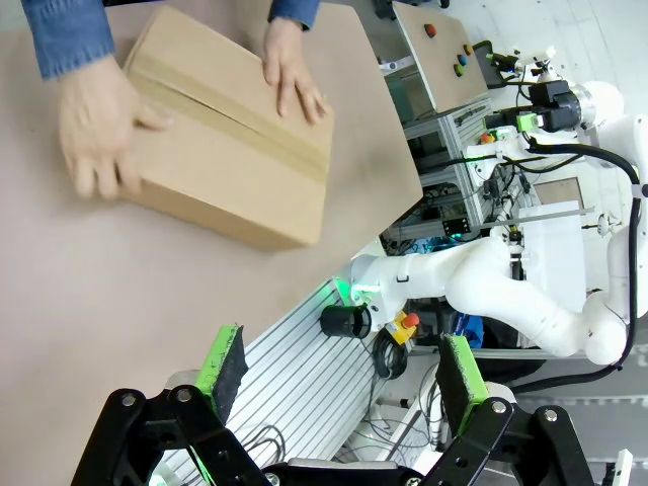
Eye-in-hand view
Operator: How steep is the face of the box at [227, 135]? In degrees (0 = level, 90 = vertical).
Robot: 0°
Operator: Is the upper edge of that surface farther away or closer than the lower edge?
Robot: farther away
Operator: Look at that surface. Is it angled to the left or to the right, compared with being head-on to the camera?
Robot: right
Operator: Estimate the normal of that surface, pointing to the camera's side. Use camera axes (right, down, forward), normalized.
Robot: x=0.71, y=-0.10, z=-0.69
